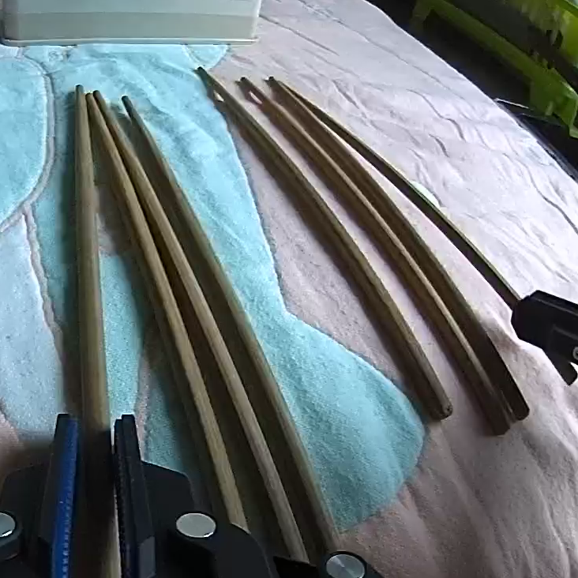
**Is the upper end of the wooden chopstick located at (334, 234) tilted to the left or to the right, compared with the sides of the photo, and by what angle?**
35° left

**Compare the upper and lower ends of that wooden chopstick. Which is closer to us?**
lower

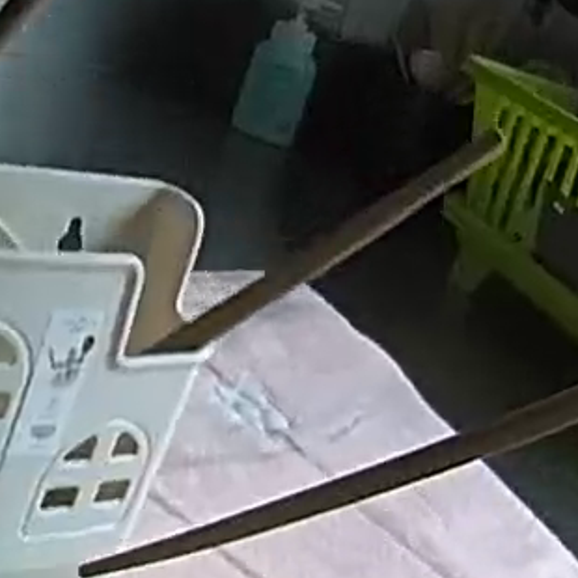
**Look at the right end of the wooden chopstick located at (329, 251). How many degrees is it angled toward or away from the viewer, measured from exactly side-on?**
10° toward

